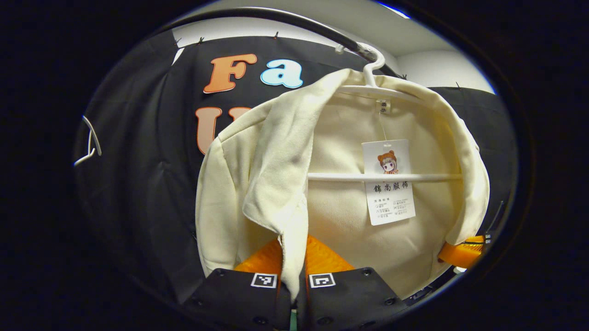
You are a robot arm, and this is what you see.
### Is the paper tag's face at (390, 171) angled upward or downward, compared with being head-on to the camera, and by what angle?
Upward by 3°

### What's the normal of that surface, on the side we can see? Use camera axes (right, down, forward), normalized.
x=-0.32, y=-0.10, z=-0.94

